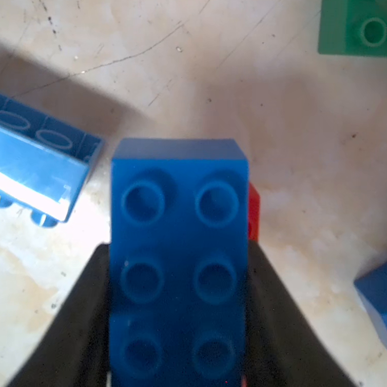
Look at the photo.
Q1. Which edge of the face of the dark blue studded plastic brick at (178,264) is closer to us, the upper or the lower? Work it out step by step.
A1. Normal (right, down, forward): x=0.06, y=0.29, z=-0.96
Result: The upper edge

